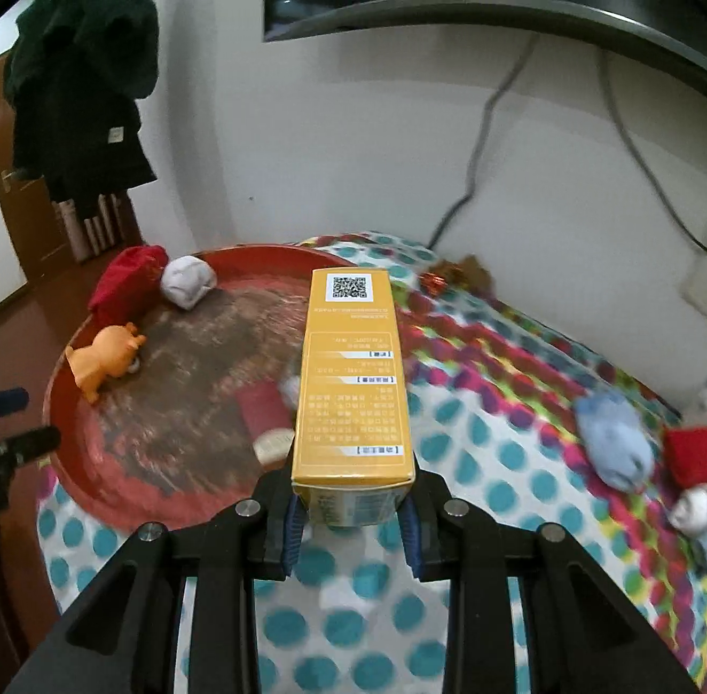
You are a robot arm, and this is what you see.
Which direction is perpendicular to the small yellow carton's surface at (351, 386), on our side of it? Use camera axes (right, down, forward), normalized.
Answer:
[0.01, -0.65, -0.76]
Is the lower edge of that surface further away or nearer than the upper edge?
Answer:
Nearer.
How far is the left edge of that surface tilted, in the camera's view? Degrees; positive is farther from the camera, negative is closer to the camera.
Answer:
0
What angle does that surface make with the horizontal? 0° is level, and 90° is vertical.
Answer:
7°.
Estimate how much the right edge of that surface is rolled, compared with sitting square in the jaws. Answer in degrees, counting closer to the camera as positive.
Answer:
0
